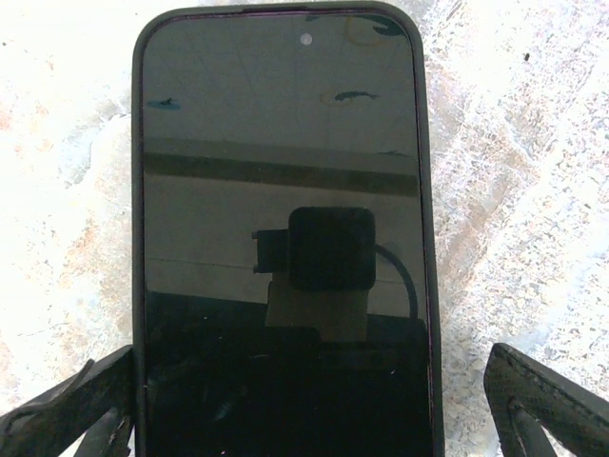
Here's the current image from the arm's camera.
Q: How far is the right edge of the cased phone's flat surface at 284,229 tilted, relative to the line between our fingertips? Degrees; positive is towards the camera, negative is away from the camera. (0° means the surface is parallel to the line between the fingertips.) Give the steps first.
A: Normal (right, down, forward): [-0.01, -0.04, -1.00]
Line between the fingertips: [1.00, -0.01, -0.03]
Result: -1
